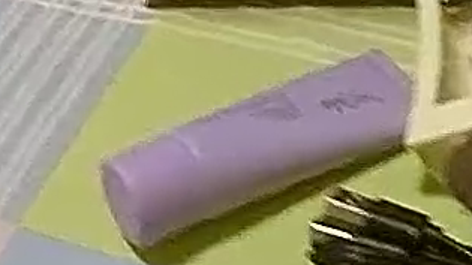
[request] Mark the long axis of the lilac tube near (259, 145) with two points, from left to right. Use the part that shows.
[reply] (108, 206) and (411, 86)
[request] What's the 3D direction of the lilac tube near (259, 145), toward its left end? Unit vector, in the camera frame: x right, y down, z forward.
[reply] [-0.90, 0.34, -0.26]
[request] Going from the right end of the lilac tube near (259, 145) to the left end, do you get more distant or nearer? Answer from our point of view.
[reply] Nearer.
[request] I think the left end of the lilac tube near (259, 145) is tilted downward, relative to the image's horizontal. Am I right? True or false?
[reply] True.
